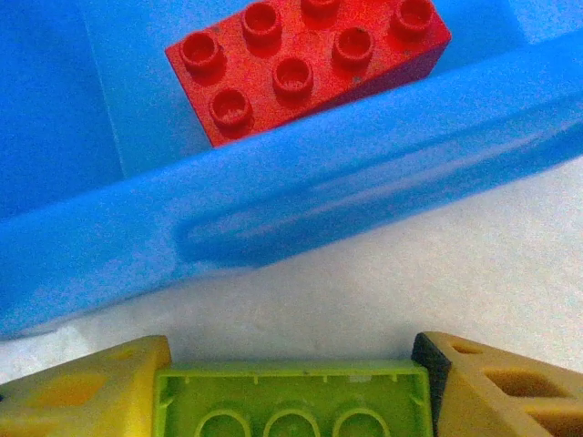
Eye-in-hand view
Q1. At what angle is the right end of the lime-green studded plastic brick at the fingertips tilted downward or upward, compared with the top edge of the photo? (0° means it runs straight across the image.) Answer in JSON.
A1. {"direction": "up", "degrees": 1}

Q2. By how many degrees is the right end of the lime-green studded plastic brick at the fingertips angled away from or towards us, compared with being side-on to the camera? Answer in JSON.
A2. {"direction": "towards", "degrees": 1}

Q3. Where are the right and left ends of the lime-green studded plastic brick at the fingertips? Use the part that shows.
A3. (x=430, y=393) and (x=153, y=399)

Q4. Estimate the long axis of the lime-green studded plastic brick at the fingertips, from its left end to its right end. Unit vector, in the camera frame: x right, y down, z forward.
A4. x=1.00, y=-0.03, z=-0.01

